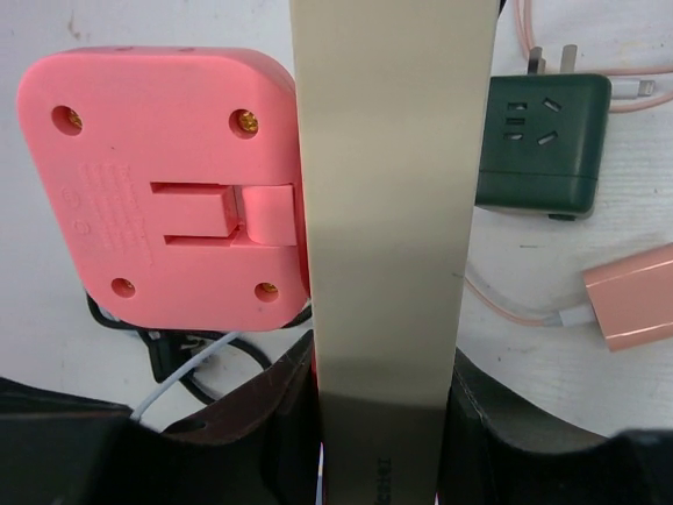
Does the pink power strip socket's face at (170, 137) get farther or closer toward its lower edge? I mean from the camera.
Farther.
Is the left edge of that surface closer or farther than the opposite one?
Farther.
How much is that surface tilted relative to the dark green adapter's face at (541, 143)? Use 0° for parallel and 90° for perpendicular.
36°.
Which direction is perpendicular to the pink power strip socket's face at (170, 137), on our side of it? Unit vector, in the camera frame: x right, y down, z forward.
[-0.13, 0.46, -0.88]
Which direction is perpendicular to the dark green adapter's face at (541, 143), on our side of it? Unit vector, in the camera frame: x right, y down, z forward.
[-0.54, 0.01, -0.84]
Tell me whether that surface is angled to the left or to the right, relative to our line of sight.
To the left.
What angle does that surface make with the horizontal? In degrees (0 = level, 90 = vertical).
2°.
